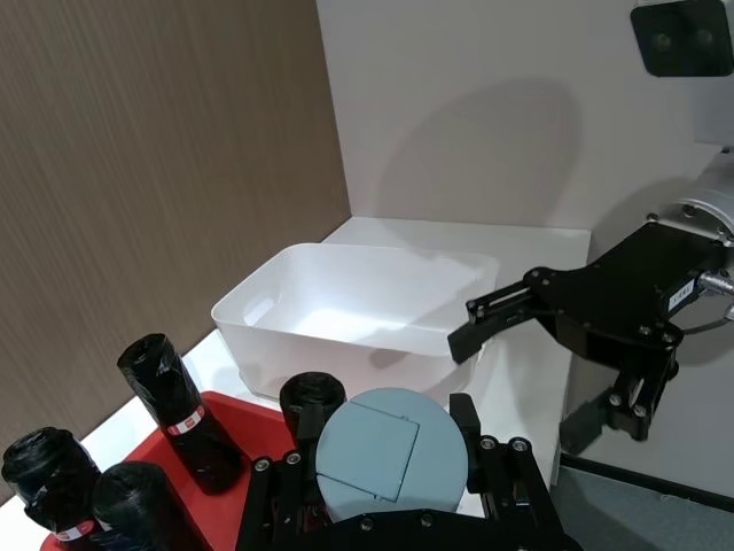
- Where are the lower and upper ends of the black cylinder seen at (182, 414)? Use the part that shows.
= (229, 487) and (136, 341)
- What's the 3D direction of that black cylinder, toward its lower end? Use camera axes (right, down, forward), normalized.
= [0.29, 0.85, 0.43]
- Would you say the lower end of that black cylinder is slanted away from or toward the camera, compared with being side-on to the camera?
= Away from the camera
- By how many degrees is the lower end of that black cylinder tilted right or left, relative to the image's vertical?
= 33° right
